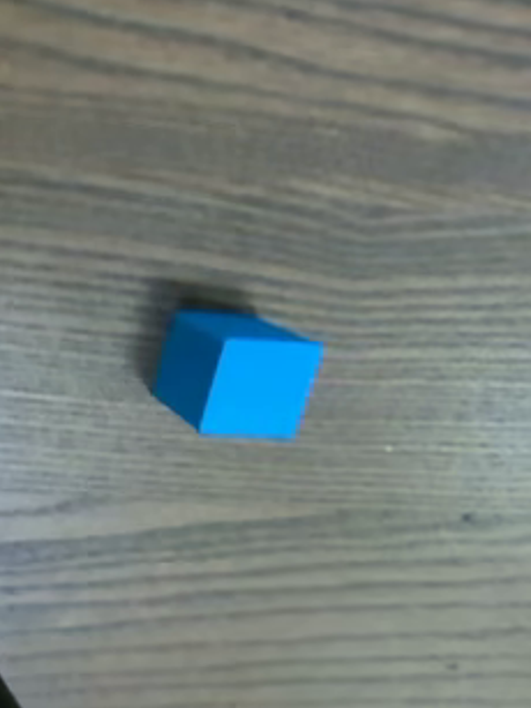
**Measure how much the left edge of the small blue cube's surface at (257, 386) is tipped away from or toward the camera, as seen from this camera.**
34 degrees toward

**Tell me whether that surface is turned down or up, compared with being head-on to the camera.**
down

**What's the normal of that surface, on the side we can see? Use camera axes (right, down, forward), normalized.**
(0.53, 0.29, -0.79)

